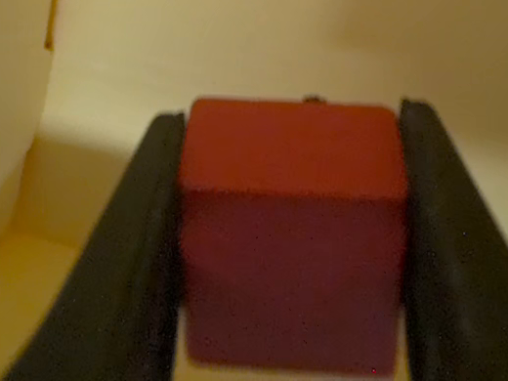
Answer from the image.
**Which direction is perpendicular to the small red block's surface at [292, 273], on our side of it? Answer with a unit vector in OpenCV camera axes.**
x=-0.06, y=0.65, z=-0.76

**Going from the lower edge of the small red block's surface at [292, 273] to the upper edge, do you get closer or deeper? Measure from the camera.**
Closer

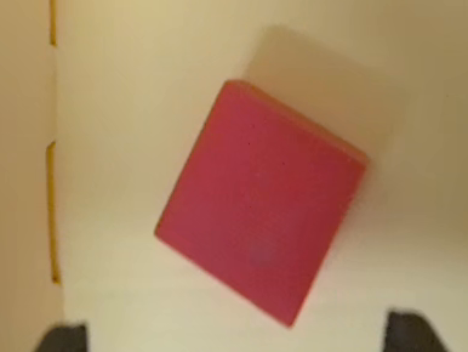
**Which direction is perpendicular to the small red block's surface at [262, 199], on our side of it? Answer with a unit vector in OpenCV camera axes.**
x=-0.08, y=0.08, z=-0.99

